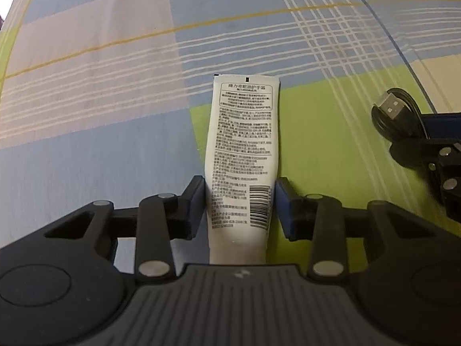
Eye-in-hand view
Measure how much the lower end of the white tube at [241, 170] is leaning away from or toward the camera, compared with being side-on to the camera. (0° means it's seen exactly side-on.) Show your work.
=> Ends: lower [236, 265]; upper [246, 74]
Axis, upper to lower (right, down, forward): [-0.07, 0.94, -0.35]
Result: 23° toward.
